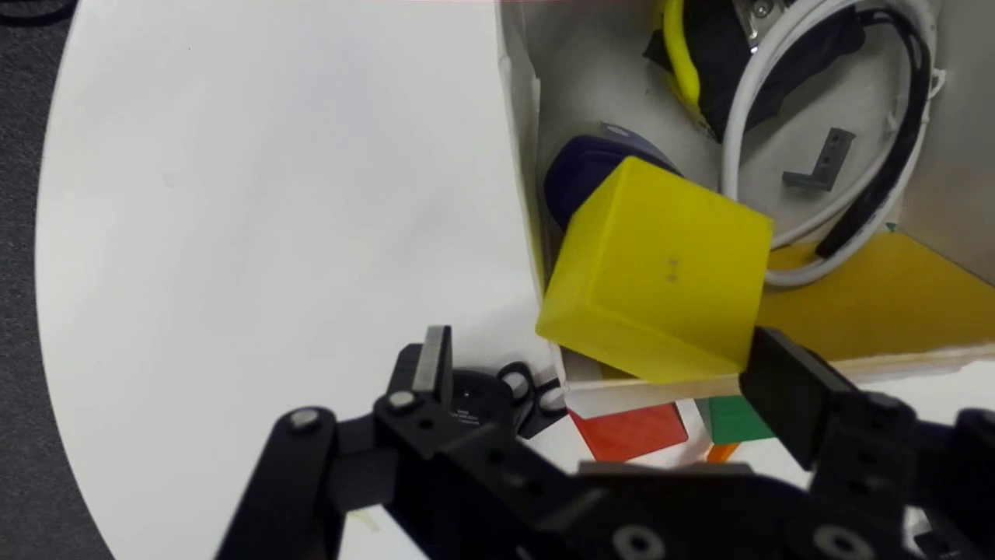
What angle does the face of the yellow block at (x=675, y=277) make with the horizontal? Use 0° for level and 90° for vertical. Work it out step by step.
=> Normal (right, down, forward): (0.22, -0.16, -0.96)
Up: (-0.06, 0.45, -0.89)
Result: 39 degrees.
